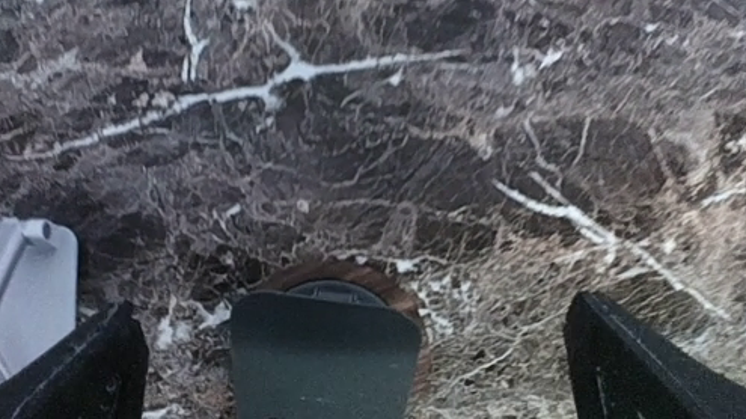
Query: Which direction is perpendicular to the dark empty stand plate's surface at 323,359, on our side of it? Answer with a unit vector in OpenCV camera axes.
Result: (-0.09, 0.47, -0.88)
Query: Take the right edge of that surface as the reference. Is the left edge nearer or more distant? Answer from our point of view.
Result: more distant
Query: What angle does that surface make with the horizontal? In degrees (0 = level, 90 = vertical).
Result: 48 degrees
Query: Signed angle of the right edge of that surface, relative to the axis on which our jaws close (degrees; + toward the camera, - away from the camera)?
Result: 8
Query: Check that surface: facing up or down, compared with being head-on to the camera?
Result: down
